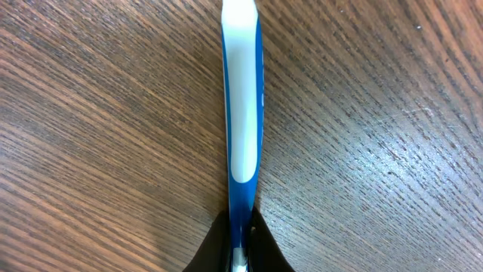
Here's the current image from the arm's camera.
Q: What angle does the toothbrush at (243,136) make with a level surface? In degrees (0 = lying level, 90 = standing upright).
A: 5°
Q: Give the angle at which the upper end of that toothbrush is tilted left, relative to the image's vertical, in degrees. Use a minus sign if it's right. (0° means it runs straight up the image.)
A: -1
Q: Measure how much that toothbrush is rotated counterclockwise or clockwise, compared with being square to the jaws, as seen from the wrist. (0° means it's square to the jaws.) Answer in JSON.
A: {"direction": "clockwise", "degrees": 1}
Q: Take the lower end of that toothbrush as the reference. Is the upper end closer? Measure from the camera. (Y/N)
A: Y
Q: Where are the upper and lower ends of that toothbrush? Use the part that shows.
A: (246,0) and (239,271)
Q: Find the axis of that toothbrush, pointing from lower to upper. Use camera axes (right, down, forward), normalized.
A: [0.02, -0.91, -0.41]
